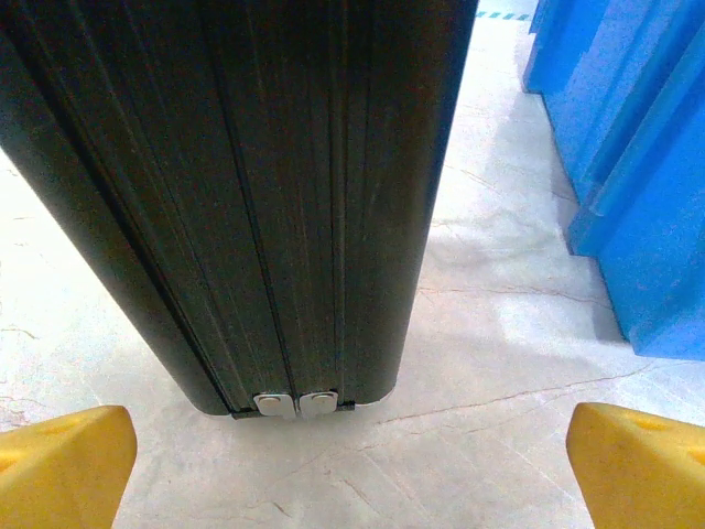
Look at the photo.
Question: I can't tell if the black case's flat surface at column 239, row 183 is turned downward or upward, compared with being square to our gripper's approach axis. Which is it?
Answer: Downward

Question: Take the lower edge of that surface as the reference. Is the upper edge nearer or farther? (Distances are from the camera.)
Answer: Nearer

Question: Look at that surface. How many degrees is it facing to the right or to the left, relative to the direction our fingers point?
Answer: To the right by 6°

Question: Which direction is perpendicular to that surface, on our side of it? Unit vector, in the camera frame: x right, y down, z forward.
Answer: (0.11, 0.71, -0.69)

